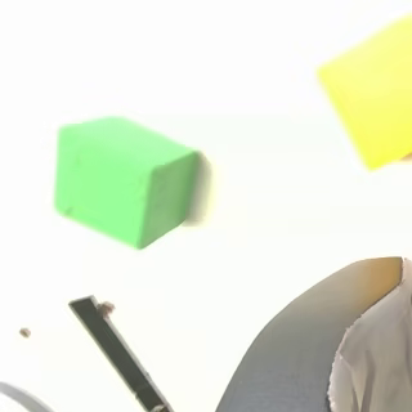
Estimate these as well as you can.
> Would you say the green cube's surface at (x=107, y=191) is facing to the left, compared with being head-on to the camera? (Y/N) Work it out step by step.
Normal (right, down, forward): [-0.43, 0.29, -0.85]
Result: Y
